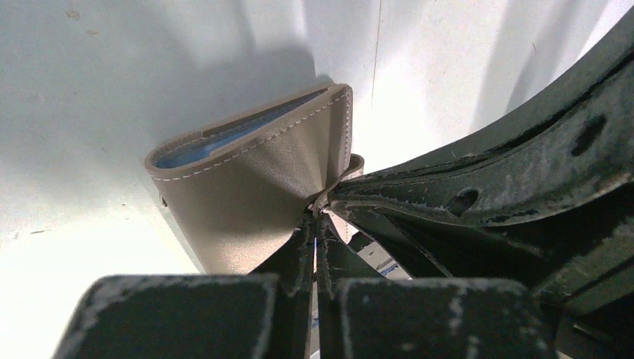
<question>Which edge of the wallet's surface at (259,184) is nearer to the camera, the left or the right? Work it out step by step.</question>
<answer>Normal (right, down, forward): (0.55, 0.51, -0.66)
Result: left</answer>
